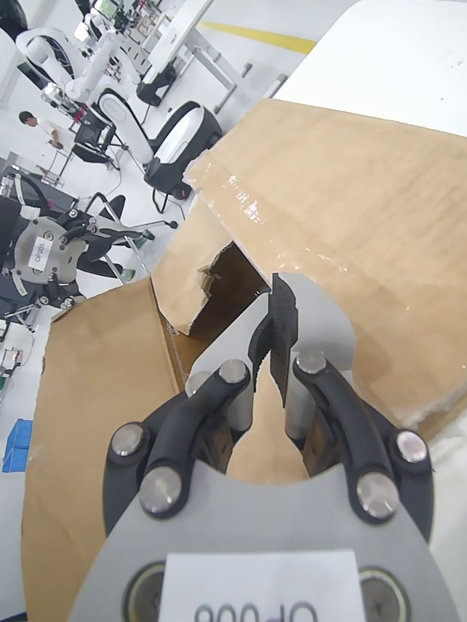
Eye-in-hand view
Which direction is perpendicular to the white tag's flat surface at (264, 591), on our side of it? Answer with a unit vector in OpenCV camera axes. [-0.07, -0.81, -0.58]
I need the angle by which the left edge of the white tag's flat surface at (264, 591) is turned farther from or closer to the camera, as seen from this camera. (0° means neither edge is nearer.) Farther from the camera by 1°.
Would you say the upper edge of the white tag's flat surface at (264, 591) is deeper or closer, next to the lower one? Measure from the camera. Deeper.
